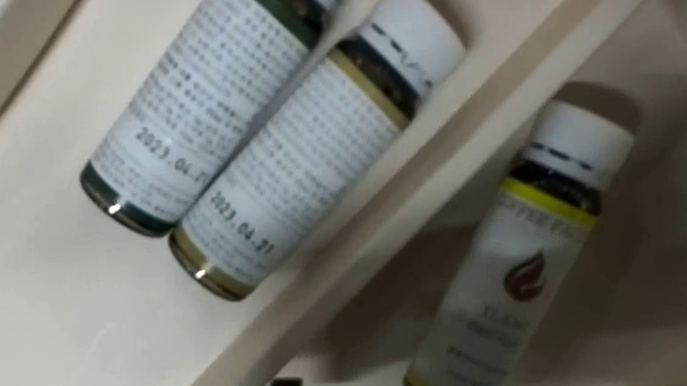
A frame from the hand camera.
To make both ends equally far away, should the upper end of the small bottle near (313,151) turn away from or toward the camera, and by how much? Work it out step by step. Ends: upper (439,13); lower (196,279)
Axis, lower to upper (right, down, forward): x=0.69, y=-0.72, z=-0.06
Result: Turn it 3 degrees away from the camera.
